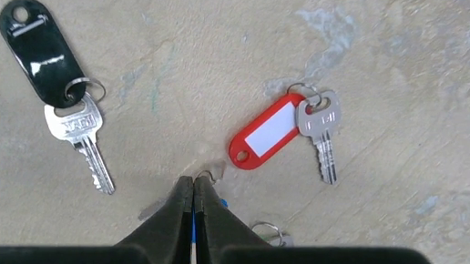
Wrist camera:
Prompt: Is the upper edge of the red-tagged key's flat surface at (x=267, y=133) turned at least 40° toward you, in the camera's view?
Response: no

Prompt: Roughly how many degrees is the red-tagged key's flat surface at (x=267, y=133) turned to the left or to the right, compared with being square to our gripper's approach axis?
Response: 15° to the right

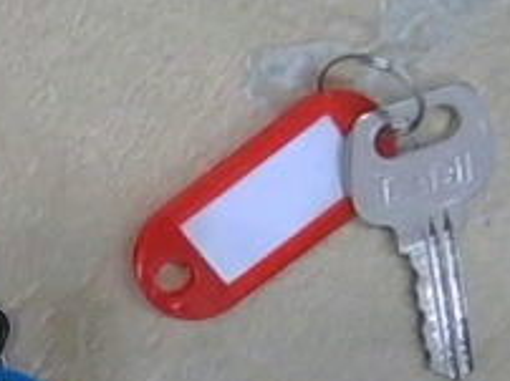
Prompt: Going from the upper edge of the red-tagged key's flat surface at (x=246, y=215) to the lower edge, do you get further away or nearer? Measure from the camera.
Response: further away

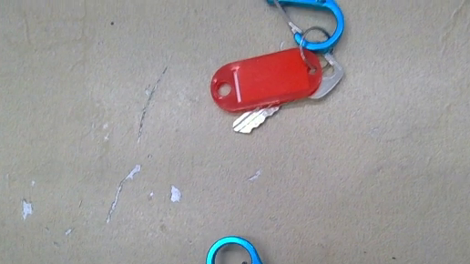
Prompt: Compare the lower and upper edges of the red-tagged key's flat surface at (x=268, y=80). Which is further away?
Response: the upper edge

